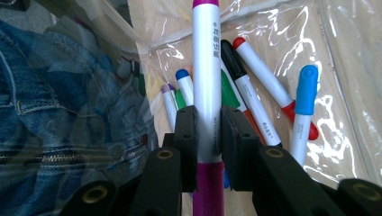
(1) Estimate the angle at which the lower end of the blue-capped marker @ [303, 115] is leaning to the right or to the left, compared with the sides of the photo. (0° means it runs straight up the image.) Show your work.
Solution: Ends: lower [296, 164]; upper [310, 65]
Result: Left by 8 degrees.
